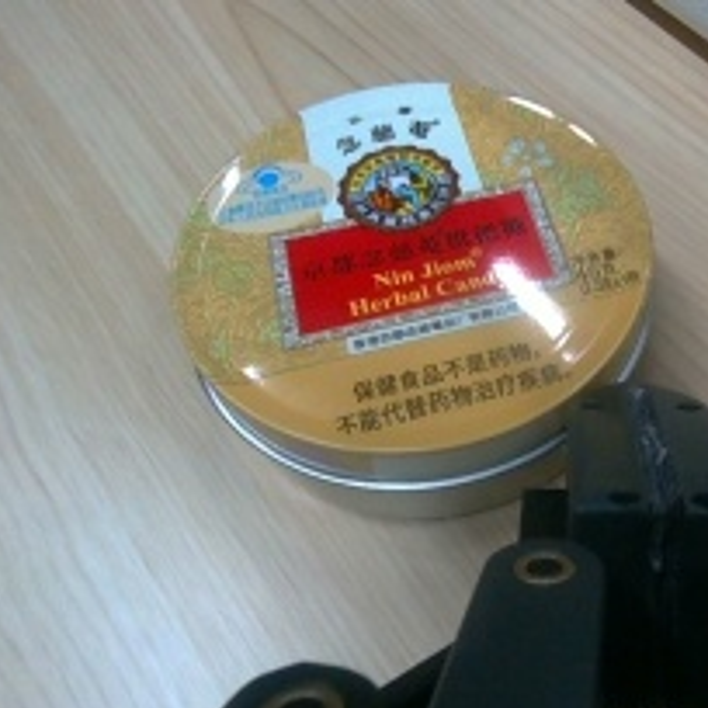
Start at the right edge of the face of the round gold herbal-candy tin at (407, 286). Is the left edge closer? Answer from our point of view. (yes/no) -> no
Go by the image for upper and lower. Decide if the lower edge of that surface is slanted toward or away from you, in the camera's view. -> toward
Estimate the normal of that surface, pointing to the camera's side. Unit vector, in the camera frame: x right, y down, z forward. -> x=-0.24, y=-0.46, z=-0.86
